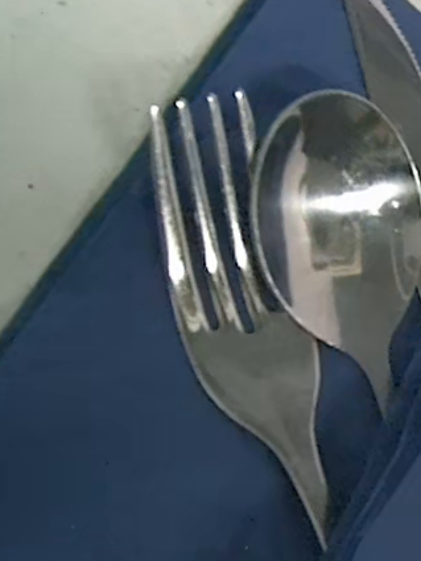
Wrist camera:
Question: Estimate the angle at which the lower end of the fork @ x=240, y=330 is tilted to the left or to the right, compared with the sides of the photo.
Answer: 25° to the right

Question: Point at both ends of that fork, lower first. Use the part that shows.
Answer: x=334, y=531 and x=137, y=110

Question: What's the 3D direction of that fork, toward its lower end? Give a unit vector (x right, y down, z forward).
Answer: x=0.41, y=0.91, z=-0.02

